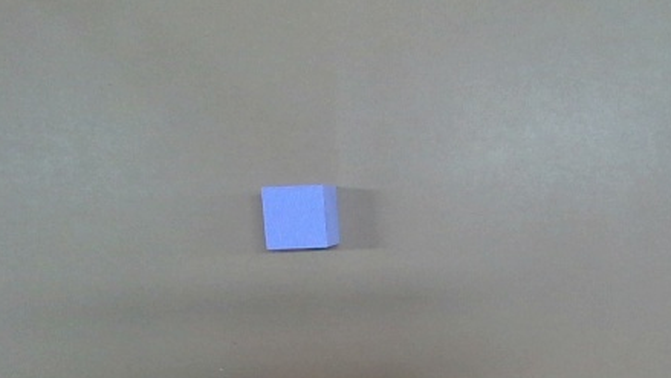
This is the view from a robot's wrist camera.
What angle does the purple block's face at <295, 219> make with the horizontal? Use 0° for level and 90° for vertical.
1°.
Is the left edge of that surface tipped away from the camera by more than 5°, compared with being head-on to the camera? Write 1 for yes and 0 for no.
1
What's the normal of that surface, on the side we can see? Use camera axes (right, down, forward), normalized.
[-0.20, -0.01, -0.98]
